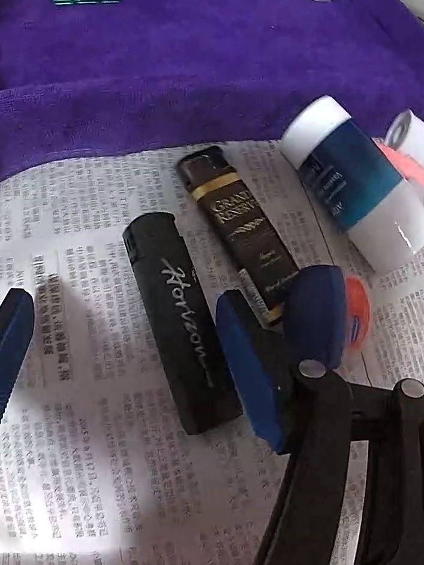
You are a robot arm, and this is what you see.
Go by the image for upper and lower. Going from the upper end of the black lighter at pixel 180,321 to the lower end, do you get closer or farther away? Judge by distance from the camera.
closer
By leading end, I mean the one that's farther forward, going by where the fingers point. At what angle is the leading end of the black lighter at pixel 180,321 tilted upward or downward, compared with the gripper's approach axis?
upward by 41°
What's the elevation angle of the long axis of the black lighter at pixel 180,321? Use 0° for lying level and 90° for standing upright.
4°
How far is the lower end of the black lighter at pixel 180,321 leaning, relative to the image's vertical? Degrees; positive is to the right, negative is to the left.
18
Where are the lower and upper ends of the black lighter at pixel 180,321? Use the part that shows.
214,429 and 144,213
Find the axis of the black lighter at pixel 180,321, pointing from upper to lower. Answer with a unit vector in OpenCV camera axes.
[0.34, 0.90, -0.28]
